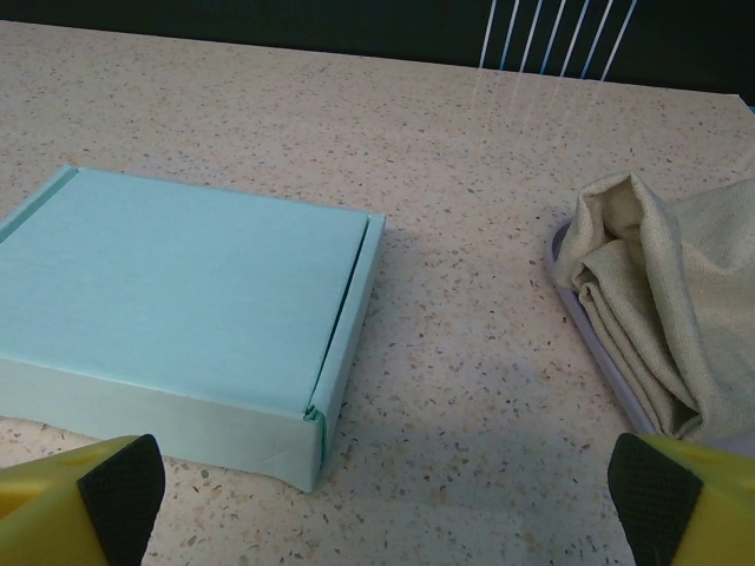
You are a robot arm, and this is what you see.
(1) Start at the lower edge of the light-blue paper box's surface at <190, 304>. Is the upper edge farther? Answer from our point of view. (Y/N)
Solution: Y
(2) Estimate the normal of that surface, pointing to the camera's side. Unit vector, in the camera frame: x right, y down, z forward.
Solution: x=0.05, y=-0.66, z=-0.75
